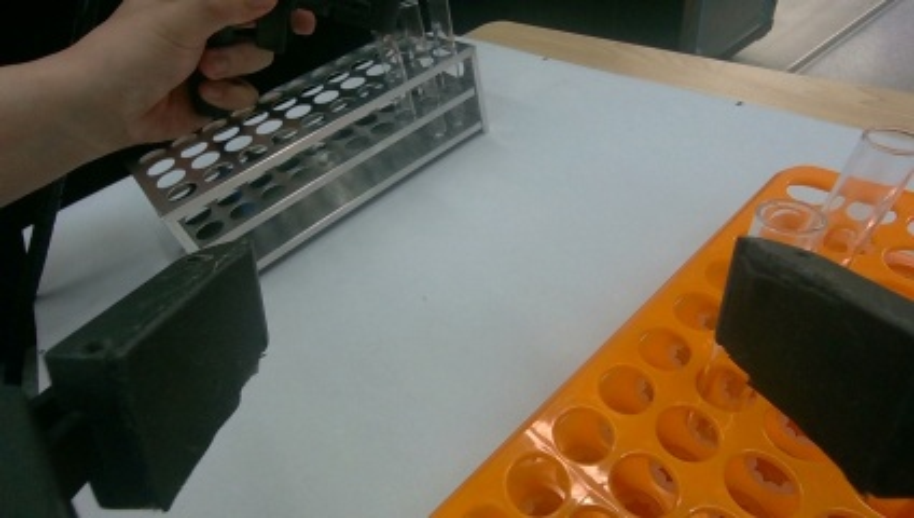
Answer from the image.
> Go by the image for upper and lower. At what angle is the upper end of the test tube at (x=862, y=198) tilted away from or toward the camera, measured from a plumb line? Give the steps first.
Ends: upper (x=894, y=128); lower (x=834, y=262)
Axis, lower to upper (right, down, forward): [-0.21, -0.73, -0.65]
Up: [-0.19, -0.70, -0.68]
Result: Away from the camera by 1°
